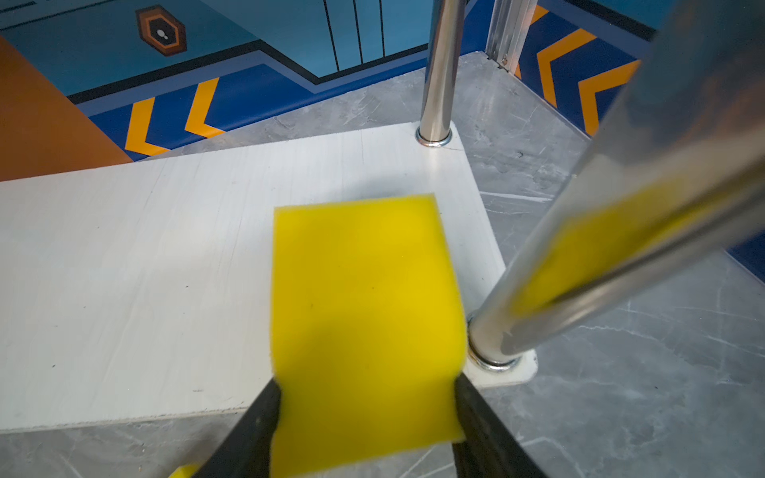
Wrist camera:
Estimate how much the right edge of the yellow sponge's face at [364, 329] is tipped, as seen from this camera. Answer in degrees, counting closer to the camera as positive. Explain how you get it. Normal (right, down, forward): [0.07, -0.49, -0.87]
Result: 0
